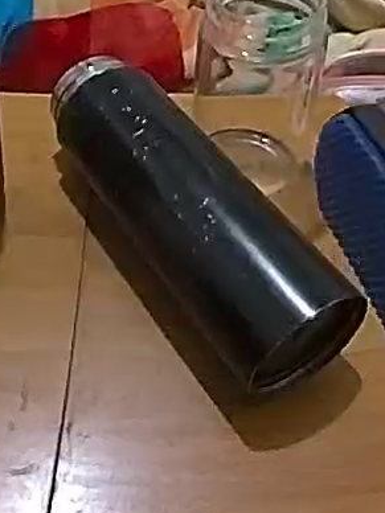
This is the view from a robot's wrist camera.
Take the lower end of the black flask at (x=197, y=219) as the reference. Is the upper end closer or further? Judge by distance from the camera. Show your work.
Ends: upper (x=79, y=62); lower (x=313, y=373)
Axis, lower to upper (right, down, forward): [-0.50, -0.70, 0.52]
Result: Further.
